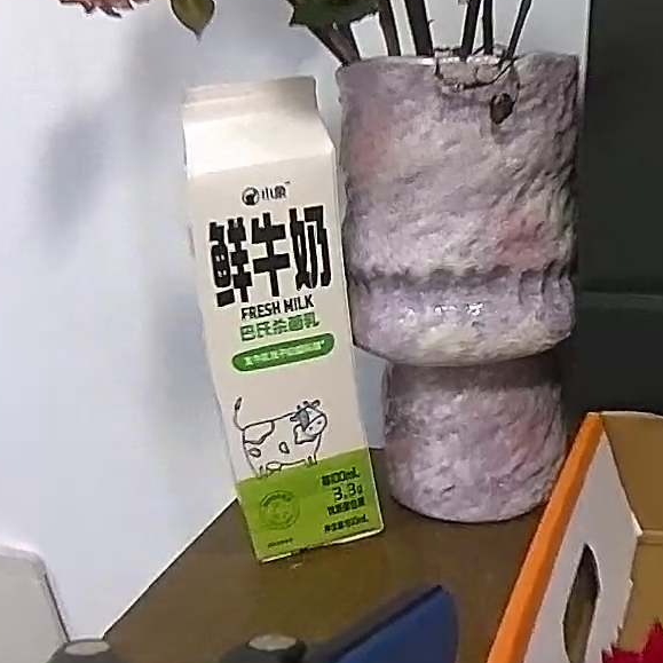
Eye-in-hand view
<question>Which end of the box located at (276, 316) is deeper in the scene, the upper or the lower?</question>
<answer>Lower.</answer>
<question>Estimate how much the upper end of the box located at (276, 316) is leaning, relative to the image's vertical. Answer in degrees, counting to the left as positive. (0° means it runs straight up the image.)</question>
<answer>8</answer>
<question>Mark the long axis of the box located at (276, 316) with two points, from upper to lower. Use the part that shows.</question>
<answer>(256, 80) and (318, 549)</answer>
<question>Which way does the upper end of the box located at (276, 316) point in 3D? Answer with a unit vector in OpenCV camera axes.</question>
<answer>[-0.13, -0.96, -0.23]</answer>
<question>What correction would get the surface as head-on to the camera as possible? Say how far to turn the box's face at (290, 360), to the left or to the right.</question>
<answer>Turn it left by 9 degrees.</answer>
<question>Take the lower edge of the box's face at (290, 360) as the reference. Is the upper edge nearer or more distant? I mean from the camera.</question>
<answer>Nearer.</answer>
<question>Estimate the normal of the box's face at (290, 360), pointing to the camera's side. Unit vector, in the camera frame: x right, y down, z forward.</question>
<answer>[0.20, 0.22, -0.95]</answer>
